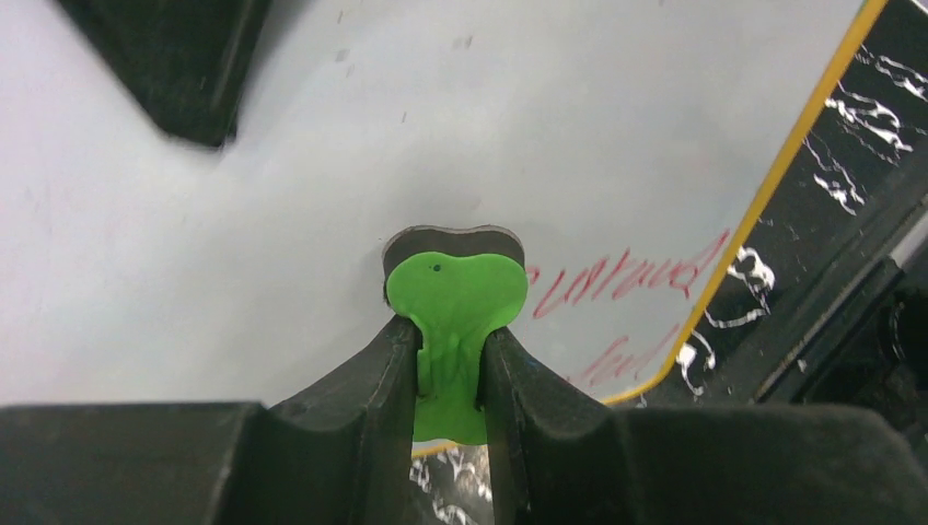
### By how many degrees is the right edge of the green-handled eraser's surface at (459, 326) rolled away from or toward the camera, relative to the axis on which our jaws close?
away by 3°

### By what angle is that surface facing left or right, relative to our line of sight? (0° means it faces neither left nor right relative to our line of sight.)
right by 4°

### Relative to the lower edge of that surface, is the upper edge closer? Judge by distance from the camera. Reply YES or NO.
YES

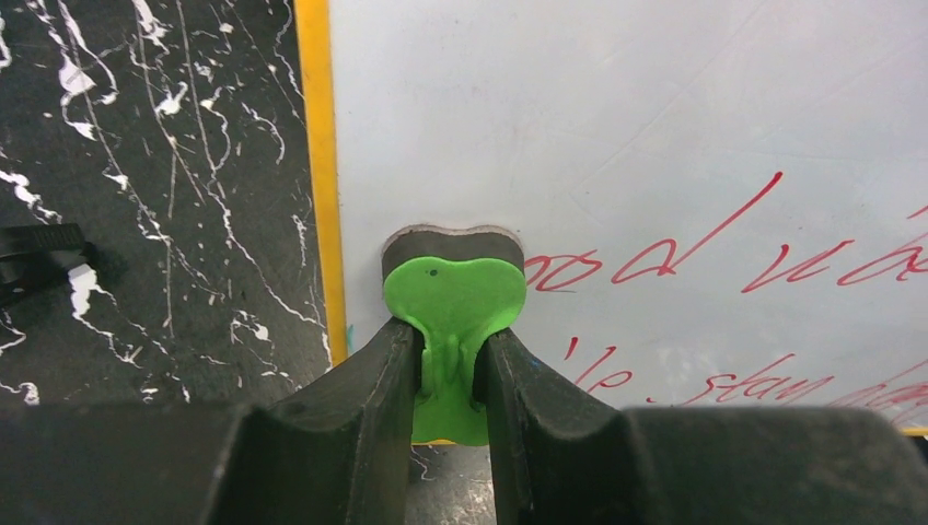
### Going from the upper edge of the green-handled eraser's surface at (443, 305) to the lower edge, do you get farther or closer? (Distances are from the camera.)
farther

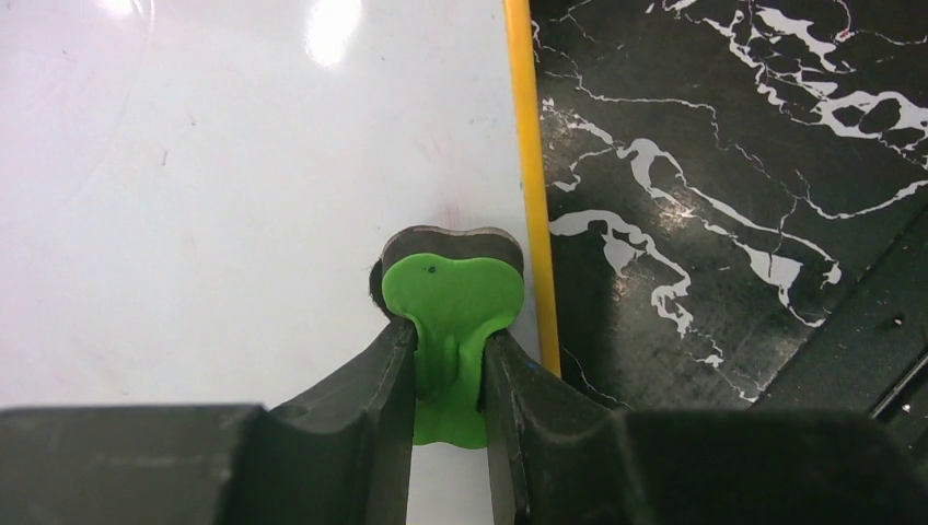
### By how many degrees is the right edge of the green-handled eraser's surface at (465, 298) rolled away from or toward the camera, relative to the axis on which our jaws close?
toward by 1°

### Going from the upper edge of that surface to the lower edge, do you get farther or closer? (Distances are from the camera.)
farther

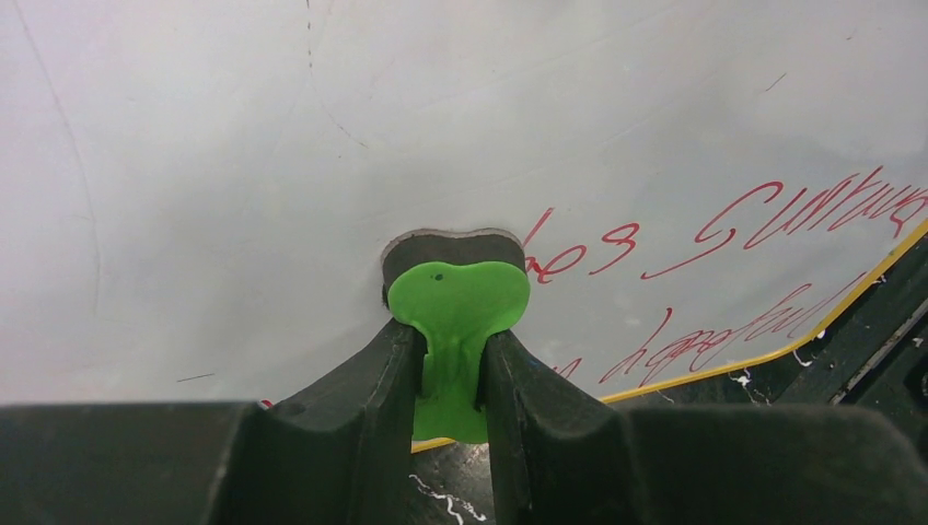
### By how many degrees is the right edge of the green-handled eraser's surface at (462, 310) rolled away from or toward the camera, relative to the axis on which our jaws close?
away by 3°

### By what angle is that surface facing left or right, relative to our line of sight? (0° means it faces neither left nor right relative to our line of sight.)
right by 5°

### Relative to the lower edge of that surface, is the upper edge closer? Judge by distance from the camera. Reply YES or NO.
YES

